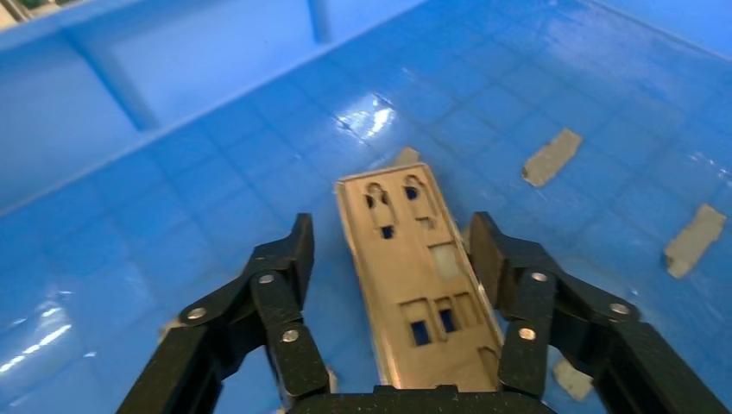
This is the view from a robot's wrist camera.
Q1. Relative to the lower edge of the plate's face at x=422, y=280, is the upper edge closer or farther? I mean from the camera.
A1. farther

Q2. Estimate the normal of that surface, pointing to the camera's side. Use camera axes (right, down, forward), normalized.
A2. x=-0.02, y=-0.55, z=-0.83

